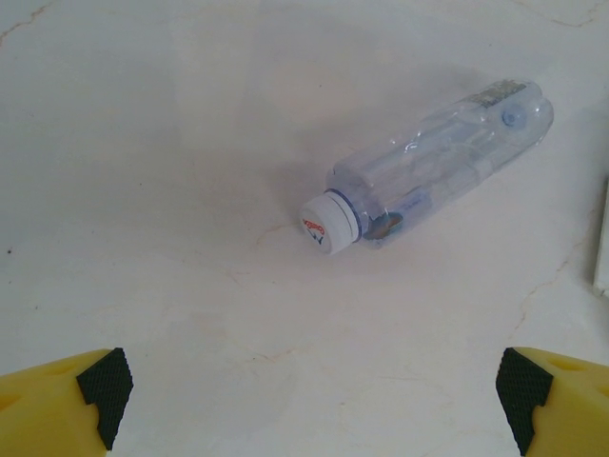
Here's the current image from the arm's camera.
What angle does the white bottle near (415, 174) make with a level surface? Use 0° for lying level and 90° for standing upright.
3°
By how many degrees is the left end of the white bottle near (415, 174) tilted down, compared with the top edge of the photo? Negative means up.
30
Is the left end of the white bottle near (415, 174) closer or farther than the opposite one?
Closer
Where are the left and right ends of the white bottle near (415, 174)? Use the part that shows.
(308, 237) and (546, 97)
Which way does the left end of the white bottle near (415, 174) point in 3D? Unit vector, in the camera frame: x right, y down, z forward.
x=-0.83, y=0.47, z=-0.31
